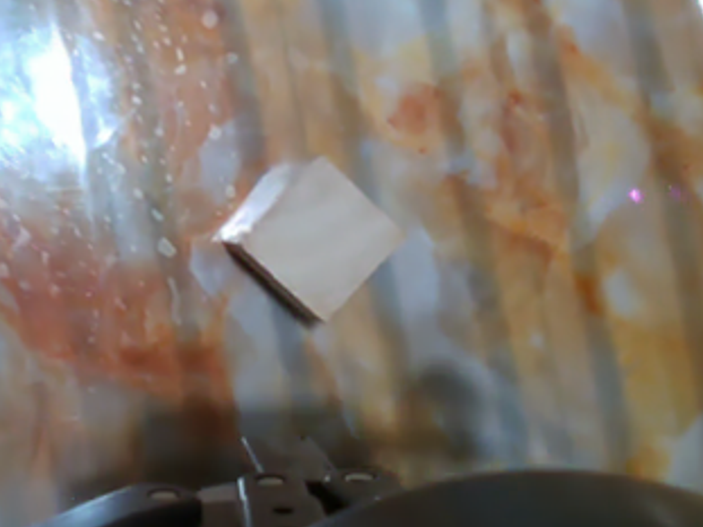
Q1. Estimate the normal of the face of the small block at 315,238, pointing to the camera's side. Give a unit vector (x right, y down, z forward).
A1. (0.24, 0.06, -0.97)

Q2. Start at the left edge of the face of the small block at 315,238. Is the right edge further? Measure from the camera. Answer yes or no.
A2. yes

